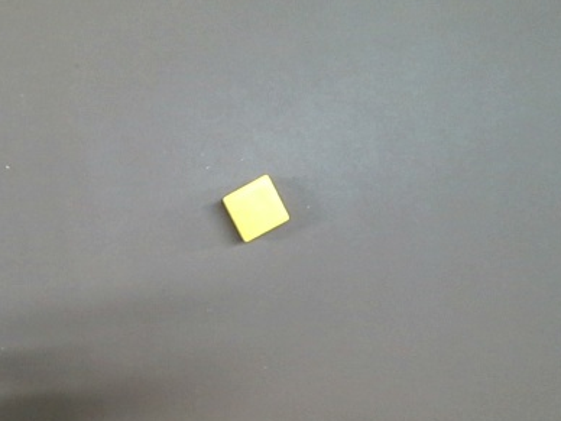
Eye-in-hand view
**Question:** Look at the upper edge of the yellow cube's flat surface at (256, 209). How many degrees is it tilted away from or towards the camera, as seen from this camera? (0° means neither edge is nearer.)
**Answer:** towards the camera by 4°

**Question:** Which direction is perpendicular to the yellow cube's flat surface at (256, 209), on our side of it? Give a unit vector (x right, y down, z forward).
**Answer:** (0.03, 0.06, -1.00)

